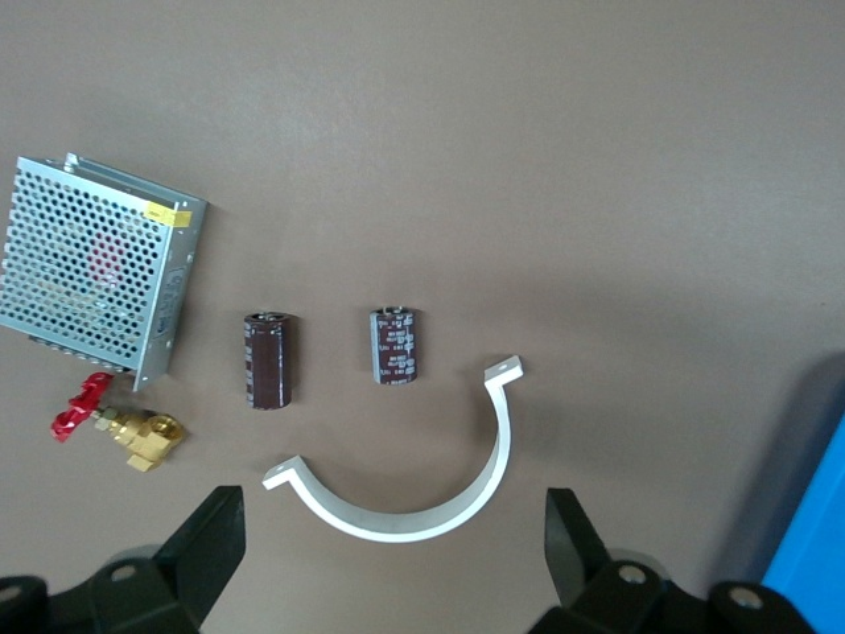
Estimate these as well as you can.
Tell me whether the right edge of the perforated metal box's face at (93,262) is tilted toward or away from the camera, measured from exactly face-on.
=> toward the camera
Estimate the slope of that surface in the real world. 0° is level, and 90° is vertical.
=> 1 deg
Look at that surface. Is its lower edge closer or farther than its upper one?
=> farther
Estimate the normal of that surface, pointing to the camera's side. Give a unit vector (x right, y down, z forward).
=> x=-0.08, y=0.21, z=-0.97
